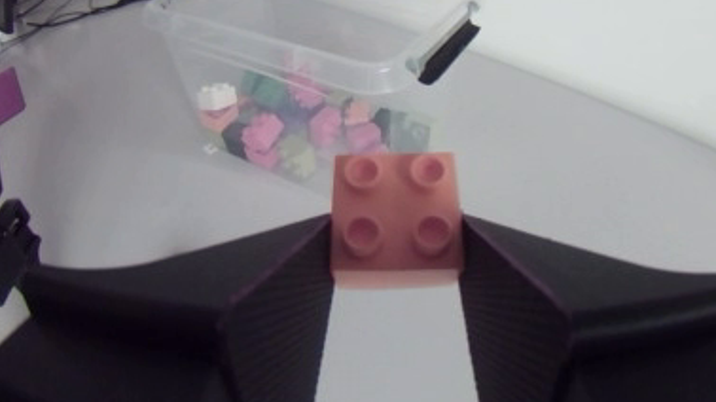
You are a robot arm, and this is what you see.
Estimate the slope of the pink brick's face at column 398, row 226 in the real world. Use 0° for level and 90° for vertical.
26°

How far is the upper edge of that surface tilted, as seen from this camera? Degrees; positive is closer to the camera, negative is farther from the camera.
-13

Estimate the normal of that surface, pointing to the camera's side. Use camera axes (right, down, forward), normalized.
x=-0.11, y=-0.28, z=-0.96

